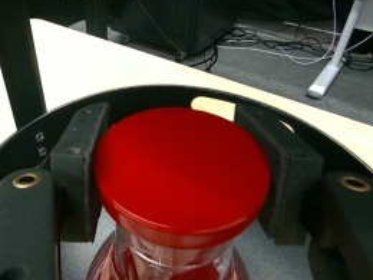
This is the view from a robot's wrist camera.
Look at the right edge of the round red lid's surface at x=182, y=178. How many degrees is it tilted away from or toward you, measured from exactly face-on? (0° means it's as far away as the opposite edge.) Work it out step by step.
Normal (right, down, forward): x=0.10, y=-0.78, z=-0.62
Result: 8 degrees away from me
